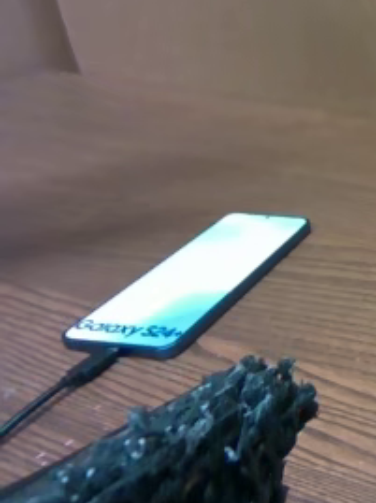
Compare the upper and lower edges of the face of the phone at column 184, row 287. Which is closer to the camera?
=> lower
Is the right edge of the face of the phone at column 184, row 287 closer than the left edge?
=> yes
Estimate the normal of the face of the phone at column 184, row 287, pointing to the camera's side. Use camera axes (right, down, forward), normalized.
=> (-0.27, -0.85, -0.45)
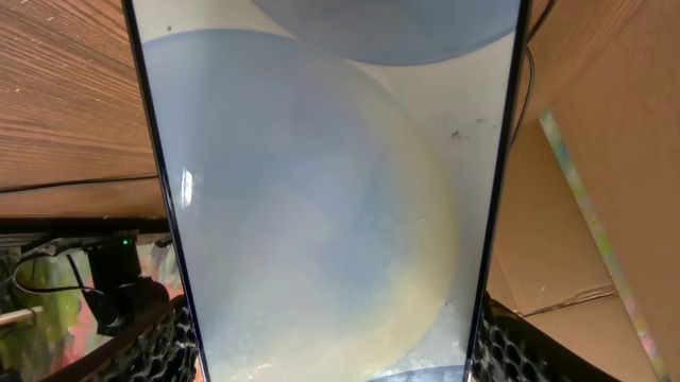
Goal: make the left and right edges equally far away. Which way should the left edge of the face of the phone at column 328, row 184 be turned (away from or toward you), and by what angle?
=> turn it 1° toward me
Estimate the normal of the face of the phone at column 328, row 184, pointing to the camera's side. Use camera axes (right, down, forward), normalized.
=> (0.01, 0.32, -0.95)
